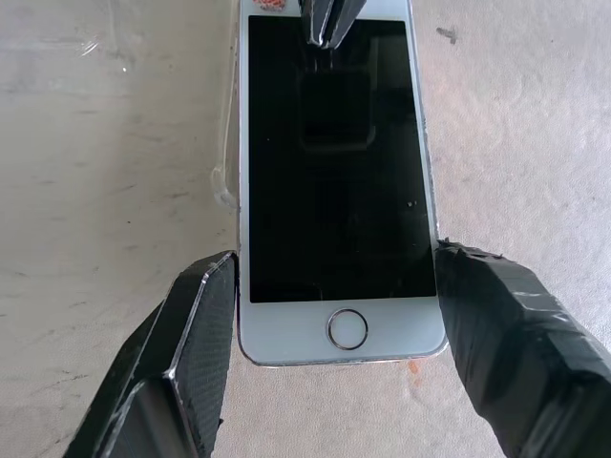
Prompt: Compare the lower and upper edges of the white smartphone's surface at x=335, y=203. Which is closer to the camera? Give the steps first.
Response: Normal (right, down, forward): x=0.05, y=-0.21, z=-0.98
Result: Lower

